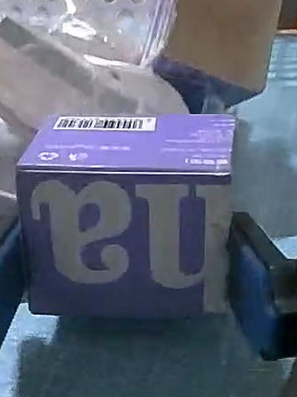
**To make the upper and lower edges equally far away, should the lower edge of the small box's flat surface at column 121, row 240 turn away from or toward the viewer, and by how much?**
Turn it 20° toward the viewer

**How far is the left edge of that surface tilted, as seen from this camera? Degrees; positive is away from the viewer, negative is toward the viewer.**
7

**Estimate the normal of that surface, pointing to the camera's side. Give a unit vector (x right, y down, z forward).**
(-0.08, 0.28, -0.96)

